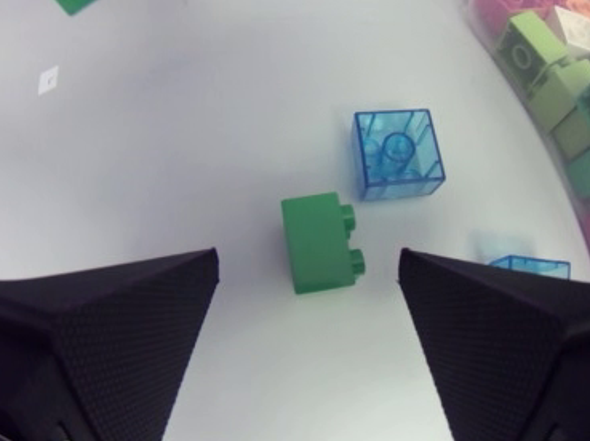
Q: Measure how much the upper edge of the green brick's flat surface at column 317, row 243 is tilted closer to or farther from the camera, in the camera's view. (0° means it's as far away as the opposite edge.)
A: farther from the camera by 11 degrees
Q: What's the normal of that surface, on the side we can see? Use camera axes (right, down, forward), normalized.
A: x=-0.05, y=-0.25, z=-0.97
